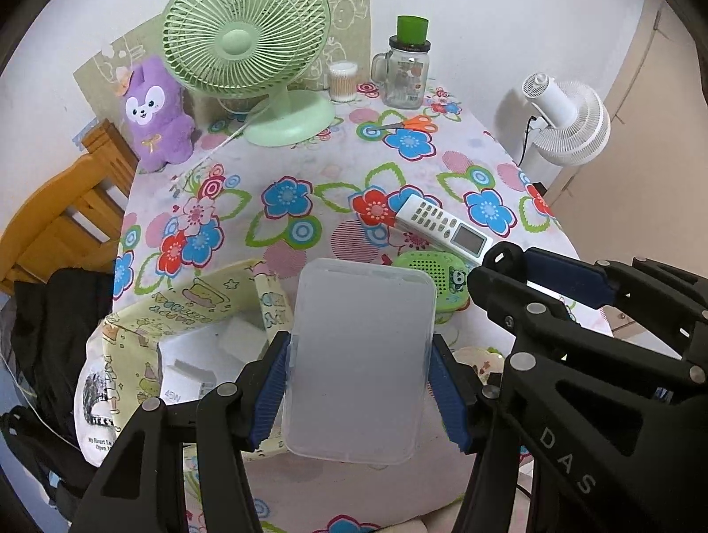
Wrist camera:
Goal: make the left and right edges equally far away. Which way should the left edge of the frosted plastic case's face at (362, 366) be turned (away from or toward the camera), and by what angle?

Turn it 2° away from the camera.

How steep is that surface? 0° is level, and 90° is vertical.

12°.

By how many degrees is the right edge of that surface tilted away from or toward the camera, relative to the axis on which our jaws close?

0°.

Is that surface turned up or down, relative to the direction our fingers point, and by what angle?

28° up.

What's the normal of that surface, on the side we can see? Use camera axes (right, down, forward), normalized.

x=0.01, y=-0.23, z=-0.97

